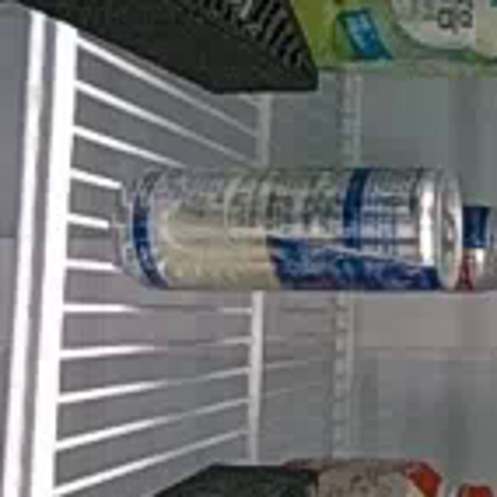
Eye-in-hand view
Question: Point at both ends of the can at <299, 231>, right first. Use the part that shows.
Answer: <461, 229> and <114, 233>

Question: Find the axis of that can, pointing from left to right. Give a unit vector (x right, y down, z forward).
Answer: [0.90, -0.02, -0.43]

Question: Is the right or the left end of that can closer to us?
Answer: right

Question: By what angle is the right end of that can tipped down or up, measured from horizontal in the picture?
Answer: up by 1 degree

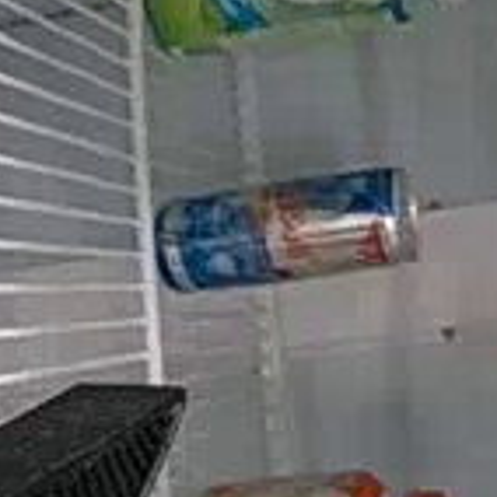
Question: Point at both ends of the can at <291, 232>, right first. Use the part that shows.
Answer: <416, 208> and <157, 257>

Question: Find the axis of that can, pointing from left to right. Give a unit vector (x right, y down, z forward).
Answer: [0.90, -0.16, -0.40]

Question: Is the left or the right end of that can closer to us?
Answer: right

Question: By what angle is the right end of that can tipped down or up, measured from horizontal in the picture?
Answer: up by 11 degrees

